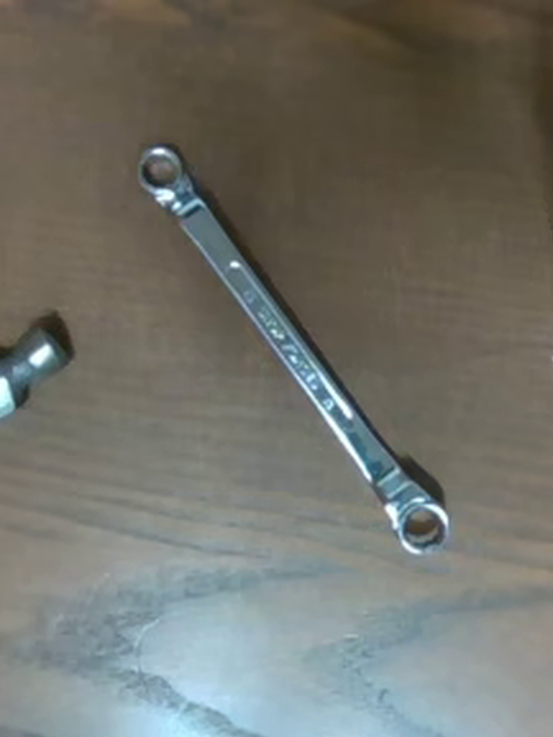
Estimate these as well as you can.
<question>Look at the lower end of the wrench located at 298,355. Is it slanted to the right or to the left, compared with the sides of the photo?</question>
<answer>Right</answer>
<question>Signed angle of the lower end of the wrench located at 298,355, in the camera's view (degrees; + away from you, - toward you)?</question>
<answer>-2</answer>
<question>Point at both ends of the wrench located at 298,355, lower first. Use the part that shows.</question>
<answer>440,548 and 146,151</answer>
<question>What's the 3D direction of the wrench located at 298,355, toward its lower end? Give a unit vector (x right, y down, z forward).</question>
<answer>[0.60, 0.80, -0.04]</answer>
